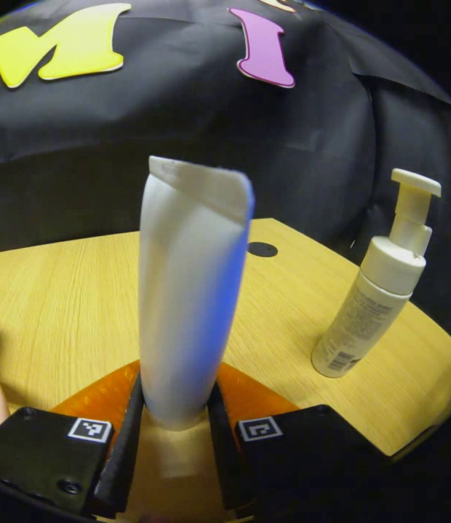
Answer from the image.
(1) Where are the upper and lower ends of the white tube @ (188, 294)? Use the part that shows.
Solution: (197, 157) and (176, 429)
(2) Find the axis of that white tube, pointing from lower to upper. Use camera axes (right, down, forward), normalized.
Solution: (0.11, -0.95, -0.29)
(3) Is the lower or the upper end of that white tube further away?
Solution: Lower.
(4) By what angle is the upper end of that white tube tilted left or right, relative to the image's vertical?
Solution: Right by 4 degrees.
